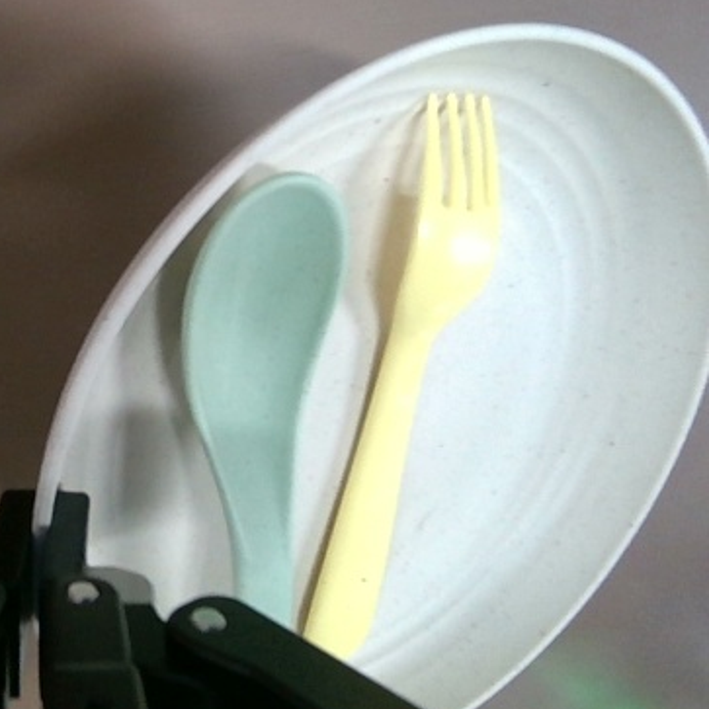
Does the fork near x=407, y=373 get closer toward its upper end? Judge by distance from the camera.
Yep.

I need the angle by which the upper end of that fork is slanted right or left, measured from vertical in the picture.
17 degrees right.

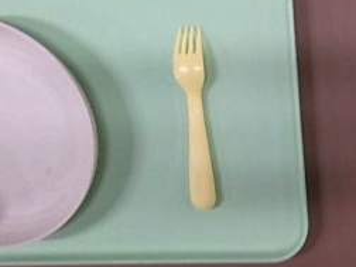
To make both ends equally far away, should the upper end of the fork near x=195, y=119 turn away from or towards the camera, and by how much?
Turn it 8 degrees away from the camera.

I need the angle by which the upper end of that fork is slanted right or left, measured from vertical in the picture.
6 degrees left.

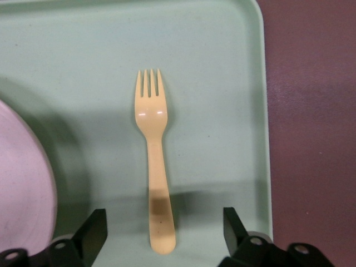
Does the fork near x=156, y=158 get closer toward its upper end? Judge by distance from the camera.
Yep.

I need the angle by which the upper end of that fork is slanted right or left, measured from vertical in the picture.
5 degrees left.

